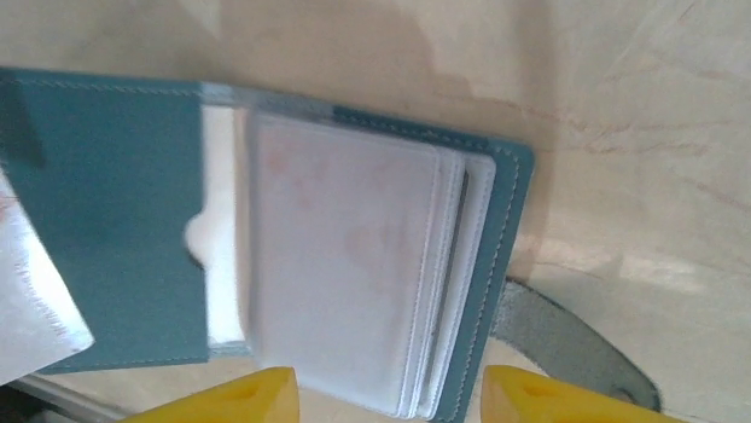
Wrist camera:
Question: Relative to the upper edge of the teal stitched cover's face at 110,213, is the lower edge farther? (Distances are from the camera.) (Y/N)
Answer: Y

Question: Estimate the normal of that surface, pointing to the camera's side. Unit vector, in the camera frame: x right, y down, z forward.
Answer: (0.40, 0.39, -0.83)

